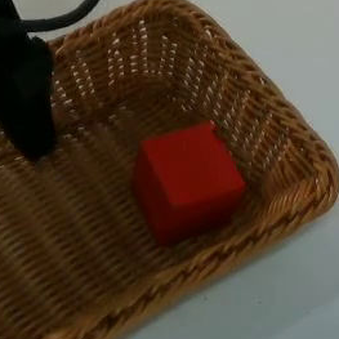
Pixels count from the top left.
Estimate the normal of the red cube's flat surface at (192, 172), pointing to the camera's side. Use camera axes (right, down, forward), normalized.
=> (0.13, -0.55, -0.82)
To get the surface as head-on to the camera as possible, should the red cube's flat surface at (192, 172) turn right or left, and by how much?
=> turn it 10 deg left
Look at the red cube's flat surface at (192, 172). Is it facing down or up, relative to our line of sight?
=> up
